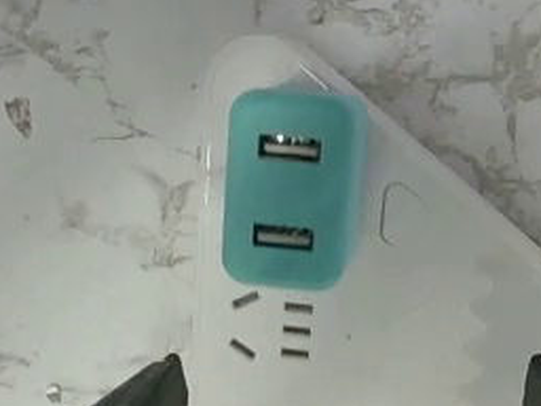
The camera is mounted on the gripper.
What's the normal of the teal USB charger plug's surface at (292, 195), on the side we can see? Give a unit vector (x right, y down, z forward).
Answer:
x=-0.14, y=0.13, z=-0.98
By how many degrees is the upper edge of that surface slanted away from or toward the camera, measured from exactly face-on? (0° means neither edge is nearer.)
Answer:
toward the camera by 7°
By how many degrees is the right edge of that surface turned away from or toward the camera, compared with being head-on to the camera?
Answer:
toward the camera by 7°
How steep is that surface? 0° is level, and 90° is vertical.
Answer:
10°
